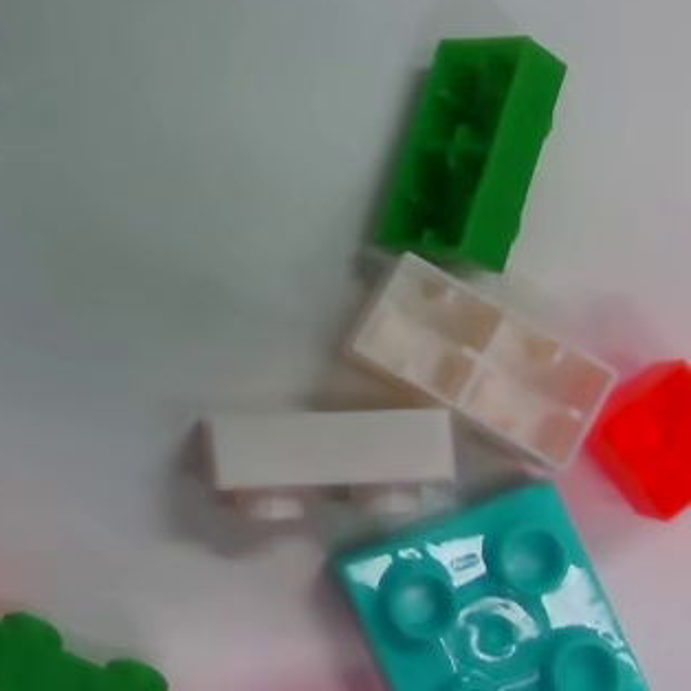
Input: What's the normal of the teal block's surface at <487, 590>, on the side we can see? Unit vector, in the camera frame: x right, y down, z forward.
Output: [0.18, -0.10, -0.98]
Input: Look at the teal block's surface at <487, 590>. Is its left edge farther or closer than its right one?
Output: Closer
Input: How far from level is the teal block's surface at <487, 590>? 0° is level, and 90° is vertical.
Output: 5 degrees
